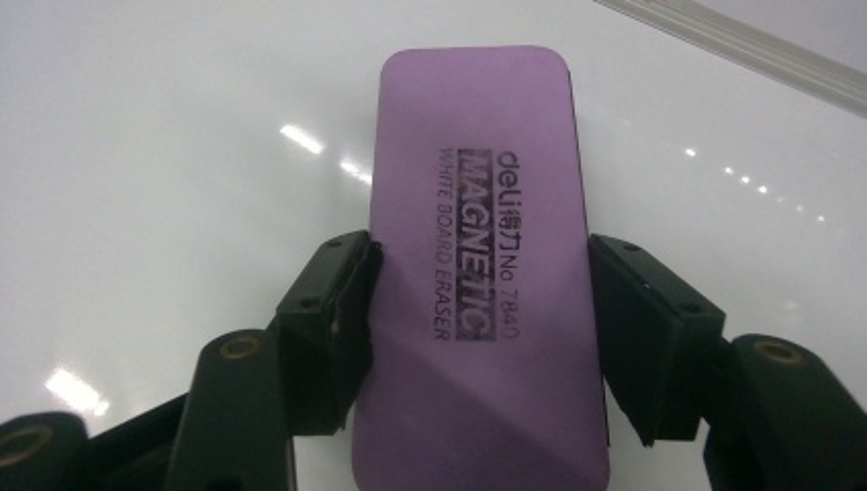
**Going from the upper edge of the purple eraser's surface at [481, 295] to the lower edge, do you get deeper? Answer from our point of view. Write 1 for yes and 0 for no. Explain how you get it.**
Normal (right, down, forward): x=-0.06, y=-0.31, z=-0.95
Result: 0

